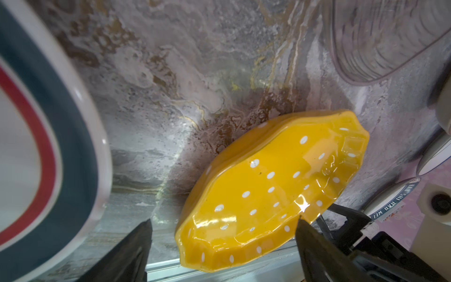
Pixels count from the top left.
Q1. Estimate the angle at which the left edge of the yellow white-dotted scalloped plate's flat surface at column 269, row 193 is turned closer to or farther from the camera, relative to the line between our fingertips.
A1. 20 degrees closer

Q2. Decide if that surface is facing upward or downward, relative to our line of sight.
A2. down

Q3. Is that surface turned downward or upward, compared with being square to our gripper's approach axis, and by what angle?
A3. 10 degrees down

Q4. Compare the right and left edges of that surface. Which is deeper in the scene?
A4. right

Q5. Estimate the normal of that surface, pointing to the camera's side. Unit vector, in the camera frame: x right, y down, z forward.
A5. (0.36, 0.57, -0.74)

